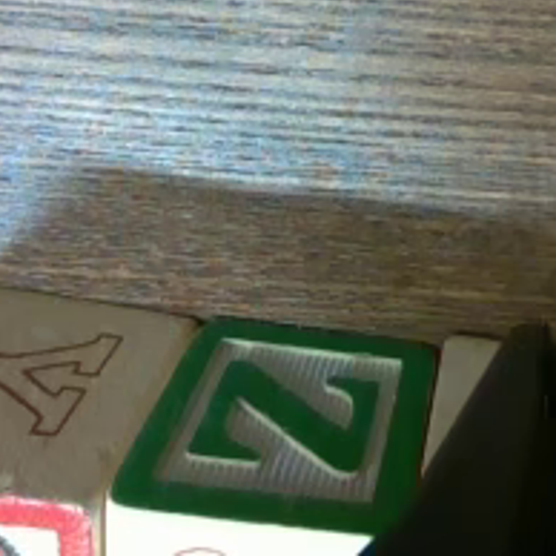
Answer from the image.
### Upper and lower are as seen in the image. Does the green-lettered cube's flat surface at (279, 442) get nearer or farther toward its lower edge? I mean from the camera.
Nearer

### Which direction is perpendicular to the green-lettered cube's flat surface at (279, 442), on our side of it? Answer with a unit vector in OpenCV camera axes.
x=0.00, y=-0.79, z=-0.61

